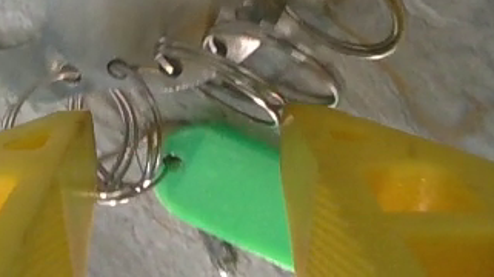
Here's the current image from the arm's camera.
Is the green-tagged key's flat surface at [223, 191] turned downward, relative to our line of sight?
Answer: Yes
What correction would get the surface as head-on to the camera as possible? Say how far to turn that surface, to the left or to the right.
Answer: Turn it right by 9°
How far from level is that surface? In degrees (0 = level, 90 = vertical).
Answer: 17°
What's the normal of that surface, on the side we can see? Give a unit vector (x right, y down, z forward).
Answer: x=-0.10, y=0.40, z=-0.91
